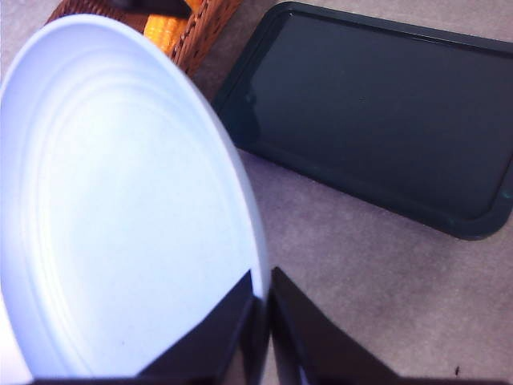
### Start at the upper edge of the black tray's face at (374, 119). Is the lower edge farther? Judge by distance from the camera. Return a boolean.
false

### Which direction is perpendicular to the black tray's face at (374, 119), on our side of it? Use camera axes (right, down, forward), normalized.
(-0.32, -0.33, -0.89)

